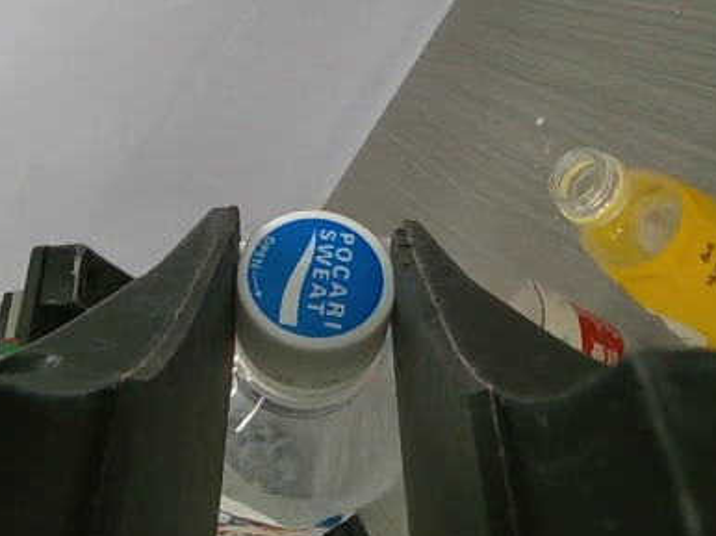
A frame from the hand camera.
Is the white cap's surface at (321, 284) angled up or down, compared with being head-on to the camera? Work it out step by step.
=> Normal (right, down, forward): x=0.17, y=-0.54, z=-0.83
Result: Up.
